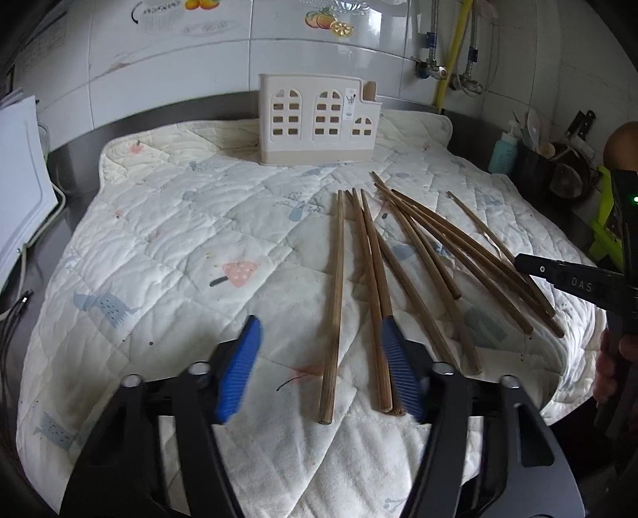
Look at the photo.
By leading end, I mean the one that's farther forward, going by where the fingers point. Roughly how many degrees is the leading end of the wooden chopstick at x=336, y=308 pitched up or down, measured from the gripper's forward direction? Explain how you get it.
Ends: upper x=343, y=190; lower x=326, y=424
Axis, lower to upper (right, down, forward): x=0.10, y=-0.66, z=0.74
Fingers: x=0.00, y=-0.27, z=0.96
Result: 26° up

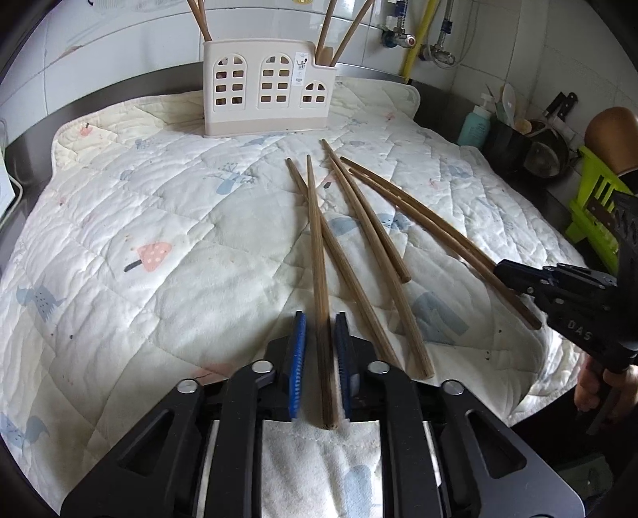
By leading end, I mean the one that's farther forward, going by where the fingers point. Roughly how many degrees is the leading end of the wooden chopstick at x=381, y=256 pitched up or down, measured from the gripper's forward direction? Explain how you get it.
Ends: upper x=322, y=139; lower x=429, y=377
Axis, lower to upper (right, down, forward): x=-0.18, y=-0.74, z=0.65
Fingers: x=0.00, y=-0.27, z=0.96
Result: 33° up

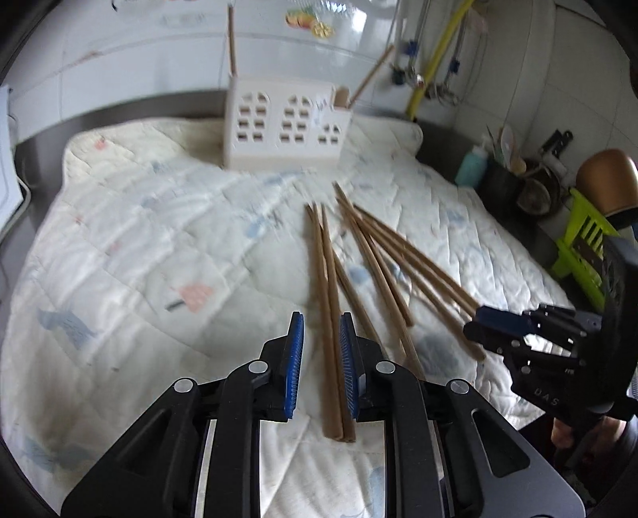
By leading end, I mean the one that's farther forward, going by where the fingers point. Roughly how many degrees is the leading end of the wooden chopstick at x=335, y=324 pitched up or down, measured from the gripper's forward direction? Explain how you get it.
Ends: upper x=323, y=204; lower x=346, y=442
Axis, lower to upper (right, down, forward): x=-0.04, y=-0.69, z=0.72
Fingers: x=0.00, y=-0.27, z=0.96
Result: 28° up

